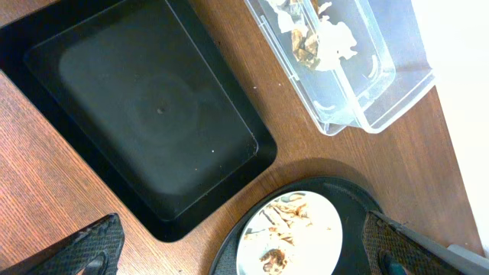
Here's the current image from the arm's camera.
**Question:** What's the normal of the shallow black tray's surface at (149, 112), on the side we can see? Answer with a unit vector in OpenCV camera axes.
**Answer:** (0.37, 0.09, -0.92)

